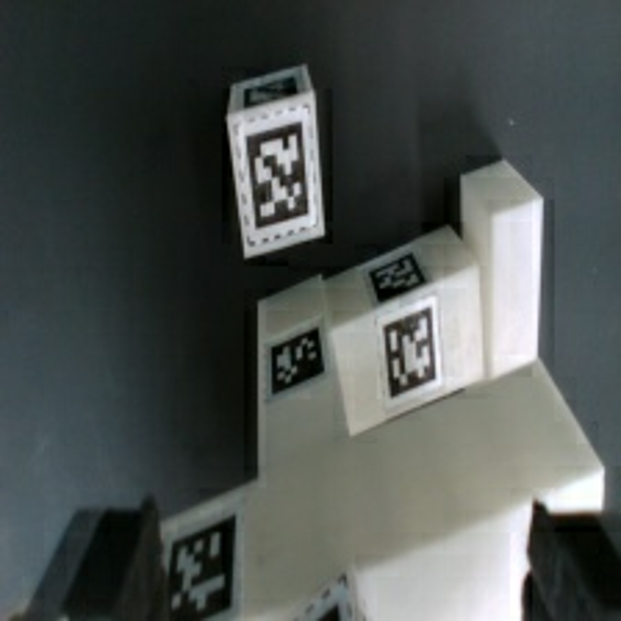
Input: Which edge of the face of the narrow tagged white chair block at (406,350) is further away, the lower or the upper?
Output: Lower
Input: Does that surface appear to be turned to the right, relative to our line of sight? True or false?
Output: True
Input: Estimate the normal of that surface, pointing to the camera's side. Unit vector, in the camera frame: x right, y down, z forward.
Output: x=0.12, y=0.39, z=-0.91
